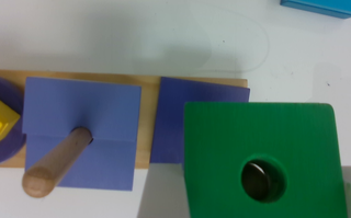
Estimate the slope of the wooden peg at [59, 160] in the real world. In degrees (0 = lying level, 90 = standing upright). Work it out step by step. Ends: lower [27, 194]; upper [88, 129]
Axis, upper to lower (right, down, forward): [0.06, 0.15, -0.99]
Up: [0.08, 0.11, -0.99]
Result: 88°
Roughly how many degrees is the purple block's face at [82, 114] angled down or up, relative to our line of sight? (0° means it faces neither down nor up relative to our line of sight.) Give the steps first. Normal (right, down, forward): [0.10, 0.11, -0.99]
Result: Down by 7°
